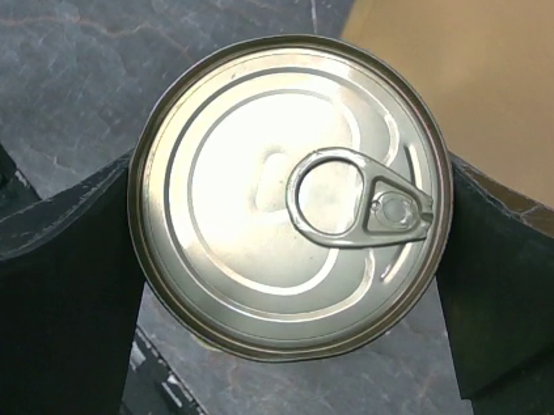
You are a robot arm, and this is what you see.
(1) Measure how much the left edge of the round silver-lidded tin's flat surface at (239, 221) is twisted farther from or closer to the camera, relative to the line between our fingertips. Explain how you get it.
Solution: Normal (right, down, forward): [-0.03, -0.09, -1.00]
Line between the fingertips: [1.00, 0.00, -0.03]
Result: 0 degrees.
